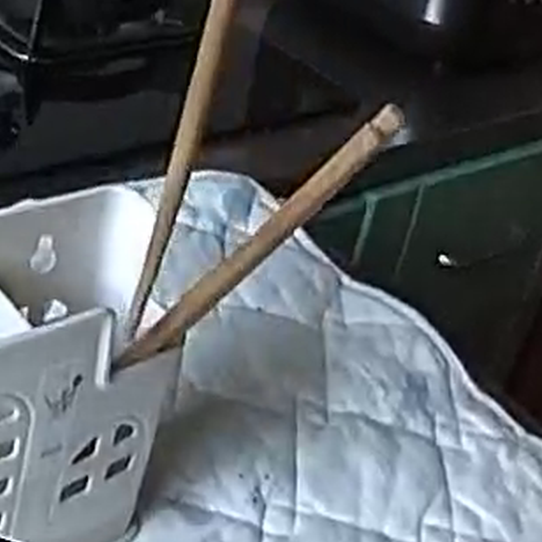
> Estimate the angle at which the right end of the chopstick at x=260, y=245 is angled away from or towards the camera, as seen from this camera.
36° towards
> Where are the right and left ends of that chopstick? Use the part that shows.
x=401, y=111 and x=114, y=374
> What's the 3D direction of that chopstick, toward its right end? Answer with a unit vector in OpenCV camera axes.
x=0.62, y=-0.53, z=-0.57
